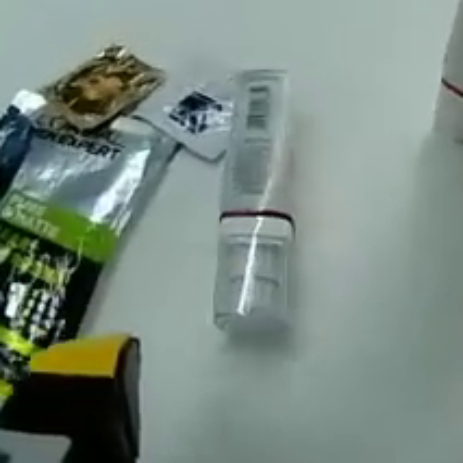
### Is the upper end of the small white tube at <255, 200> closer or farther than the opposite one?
farther

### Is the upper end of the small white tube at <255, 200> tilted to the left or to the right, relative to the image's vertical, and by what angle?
3° to the right

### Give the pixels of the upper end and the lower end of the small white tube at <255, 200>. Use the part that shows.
<264, 69> and <251, 331>

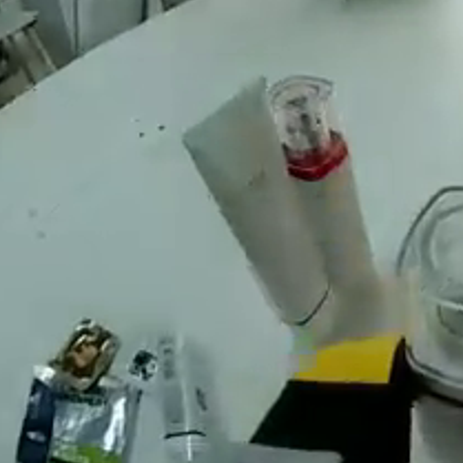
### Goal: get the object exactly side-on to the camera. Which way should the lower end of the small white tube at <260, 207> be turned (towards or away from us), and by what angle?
turn it 38° towards us

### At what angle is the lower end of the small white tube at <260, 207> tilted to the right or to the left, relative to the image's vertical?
24° to the right

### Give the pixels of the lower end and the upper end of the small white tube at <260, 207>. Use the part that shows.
<314, 318> and <215, 93>

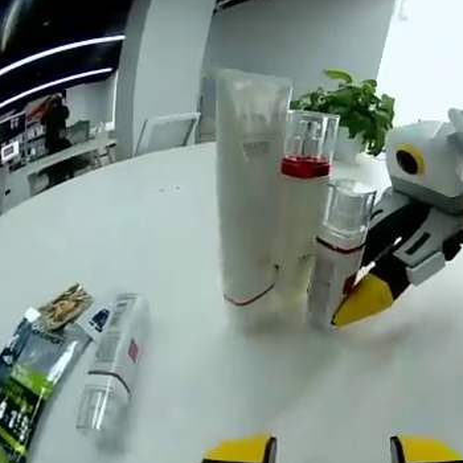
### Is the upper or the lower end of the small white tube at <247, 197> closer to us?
the upper end

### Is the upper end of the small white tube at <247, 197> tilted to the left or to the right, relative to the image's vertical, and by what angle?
2° to the right

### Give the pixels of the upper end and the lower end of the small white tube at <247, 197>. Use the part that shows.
<258, 69> and <249, 328>

